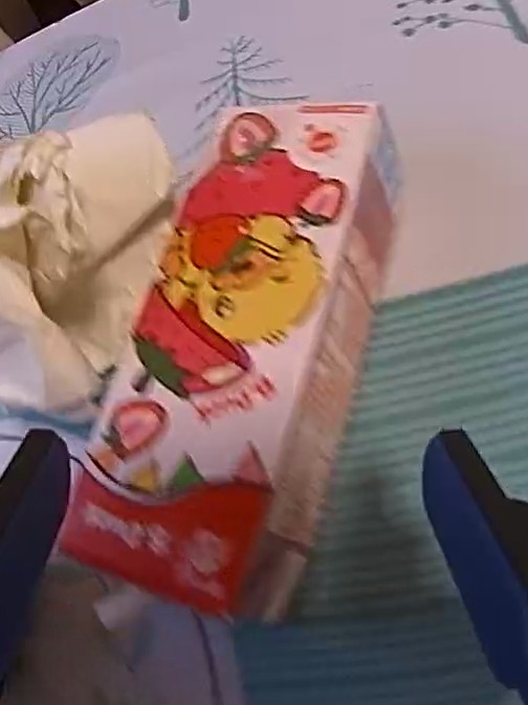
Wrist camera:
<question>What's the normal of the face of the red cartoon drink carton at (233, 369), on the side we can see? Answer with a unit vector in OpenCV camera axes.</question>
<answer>[-0.36, -0.37, -0.86]</answer>
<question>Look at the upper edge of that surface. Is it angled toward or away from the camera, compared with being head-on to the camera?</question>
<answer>away from the camera</answer>
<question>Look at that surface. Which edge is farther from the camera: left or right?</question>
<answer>the left edge</answer>
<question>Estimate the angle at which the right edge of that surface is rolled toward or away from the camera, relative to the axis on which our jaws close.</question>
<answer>23° toward the camera</answer>
